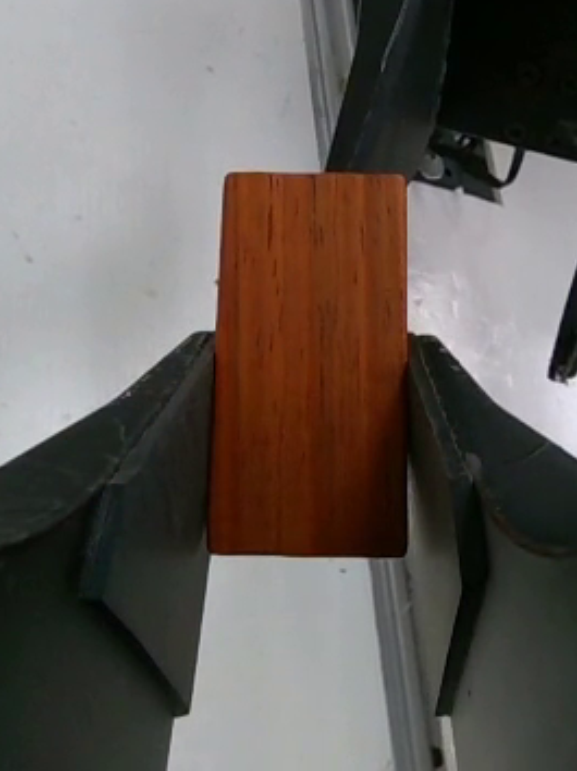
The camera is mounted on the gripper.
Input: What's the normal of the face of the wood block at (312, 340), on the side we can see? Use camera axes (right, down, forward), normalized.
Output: (-0.09, -0.16, -0.98)
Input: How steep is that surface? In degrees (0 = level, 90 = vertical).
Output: 41 degrees
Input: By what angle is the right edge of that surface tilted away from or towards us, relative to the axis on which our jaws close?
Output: 1 degree towards
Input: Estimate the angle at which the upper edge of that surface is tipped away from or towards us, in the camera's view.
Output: 12 degrees away
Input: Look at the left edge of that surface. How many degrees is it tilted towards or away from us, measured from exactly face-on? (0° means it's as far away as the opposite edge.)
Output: 4 degrees away
